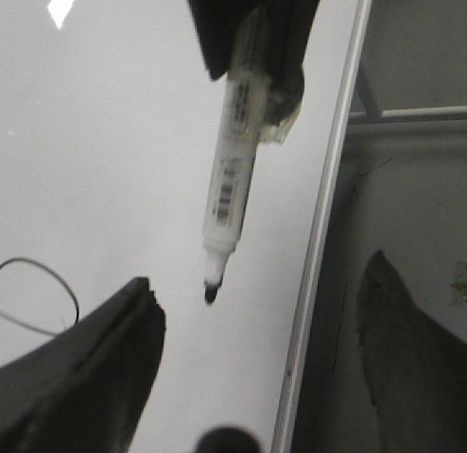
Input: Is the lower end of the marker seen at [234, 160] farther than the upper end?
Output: yes
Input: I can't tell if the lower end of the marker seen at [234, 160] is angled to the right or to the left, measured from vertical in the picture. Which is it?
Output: left
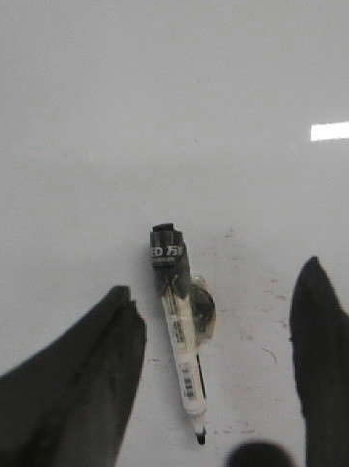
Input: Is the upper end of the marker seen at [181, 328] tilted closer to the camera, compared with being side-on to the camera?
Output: yes
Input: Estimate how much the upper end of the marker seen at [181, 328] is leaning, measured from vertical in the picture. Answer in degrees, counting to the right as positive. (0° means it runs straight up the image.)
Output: -10
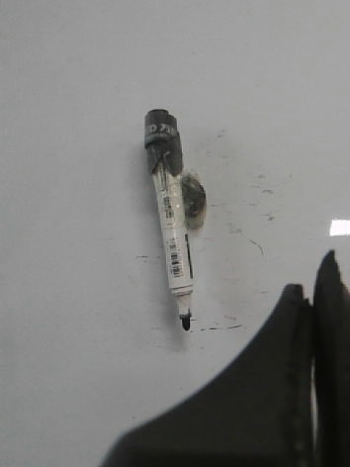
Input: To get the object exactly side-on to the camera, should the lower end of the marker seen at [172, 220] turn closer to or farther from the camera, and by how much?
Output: turn it 3° farther from the camera
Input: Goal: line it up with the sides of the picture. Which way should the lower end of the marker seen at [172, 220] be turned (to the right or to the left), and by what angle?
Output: turn it 7° left
